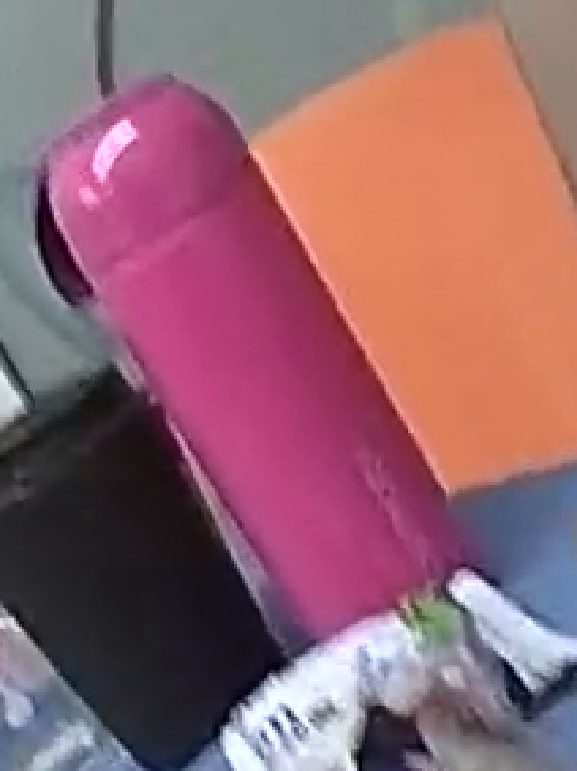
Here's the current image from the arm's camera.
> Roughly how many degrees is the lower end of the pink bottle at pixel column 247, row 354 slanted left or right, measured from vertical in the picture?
right by 30 degrees
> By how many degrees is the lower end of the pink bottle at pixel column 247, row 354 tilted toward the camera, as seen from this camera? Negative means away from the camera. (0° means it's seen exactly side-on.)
-7
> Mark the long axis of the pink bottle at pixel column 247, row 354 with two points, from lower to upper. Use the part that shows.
column 395, row 608 and column 107, row 99
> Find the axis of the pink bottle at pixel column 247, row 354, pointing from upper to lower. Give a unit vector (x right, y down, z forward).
[0.51, 0.85, 0.14]
